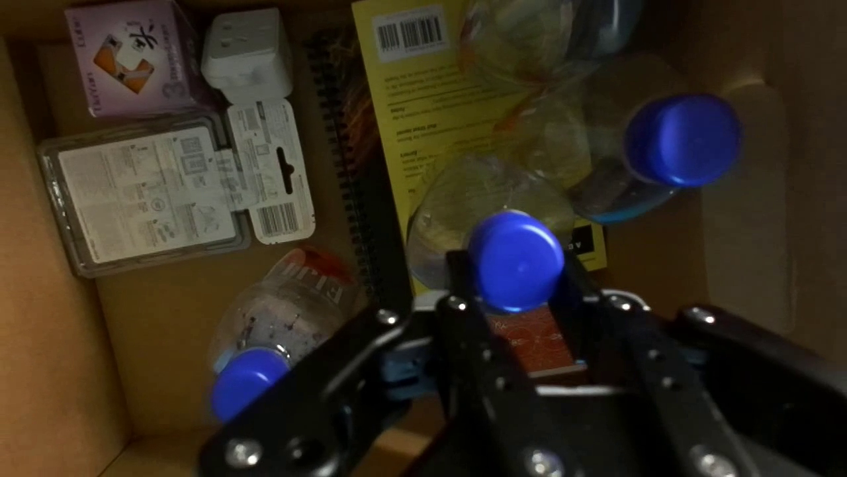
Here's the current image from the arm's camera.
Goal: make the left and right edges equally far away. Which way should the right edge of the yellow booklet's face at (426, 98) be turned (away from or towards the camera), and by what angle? turn it 2° towards the camera
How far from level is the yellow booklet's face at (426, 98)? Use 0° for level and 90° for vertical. 4°
